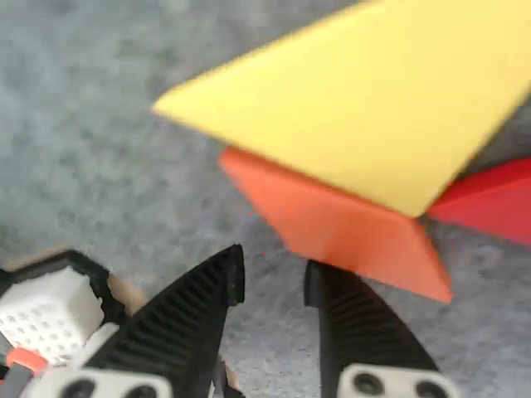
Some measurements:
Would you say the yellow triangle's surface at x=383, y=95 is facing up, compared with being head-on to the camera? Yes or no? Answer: No.
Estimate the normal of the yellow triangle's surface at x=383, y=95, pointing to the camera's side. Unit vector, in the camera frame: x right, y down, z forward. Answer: (-0.28, 0.58, -0.76)
